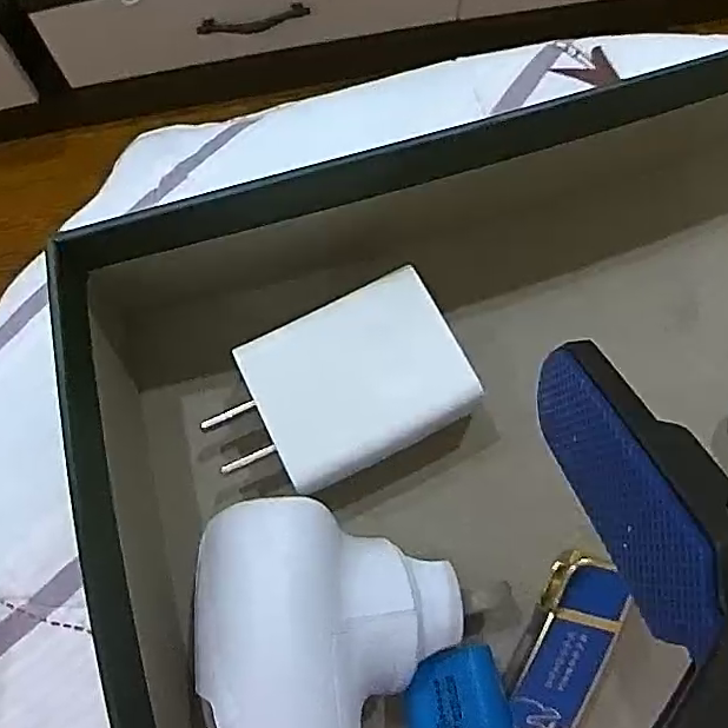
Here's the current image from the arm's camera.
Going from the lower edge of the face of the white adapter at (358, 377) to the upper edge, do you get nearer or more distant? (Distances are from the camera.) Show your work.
Normal (right, down, forward): x=0.01, y=-0.23, z=-0.97
Result: More distant
